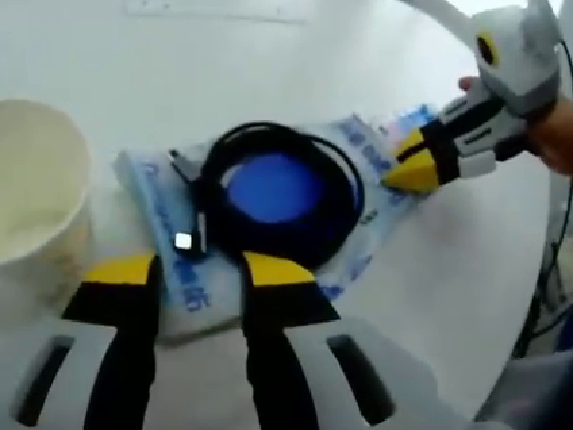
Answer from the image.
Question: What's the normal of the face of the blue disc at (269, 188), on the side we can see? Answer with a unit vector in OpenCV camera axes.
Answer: [0.39, -0.48, -0.79]

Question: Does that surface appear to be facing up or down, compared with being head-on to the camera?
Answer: up

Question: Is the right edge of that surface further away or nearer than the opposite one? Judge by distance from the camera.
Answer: further away

